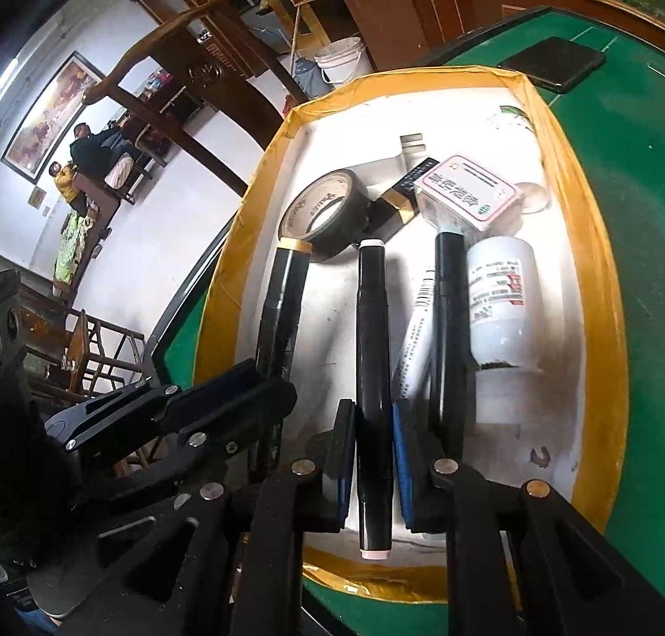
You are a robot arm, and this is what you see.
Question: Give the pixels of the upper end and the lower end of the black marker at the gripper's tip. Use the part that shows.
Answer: (369, 239) and (377, 559)

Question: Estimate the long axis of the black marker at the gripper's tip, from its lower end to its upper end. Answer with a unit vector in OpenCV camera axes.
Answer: x=0.03, y=-0.93, z=0.37

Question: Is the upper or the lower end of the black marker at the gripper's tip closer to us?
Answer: The lower end

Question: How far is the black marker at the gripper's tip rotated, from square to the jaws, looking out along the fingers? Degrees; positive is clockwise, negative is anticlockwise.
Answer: -2

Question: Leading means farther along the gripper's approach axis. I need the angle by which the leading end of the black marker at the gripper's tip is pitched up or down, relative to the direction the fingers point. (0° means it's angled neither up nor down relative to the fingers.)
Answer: Up by 56°

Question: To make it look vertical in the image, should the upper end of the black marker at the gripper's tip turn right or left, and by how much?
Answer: Turn it right by 1°

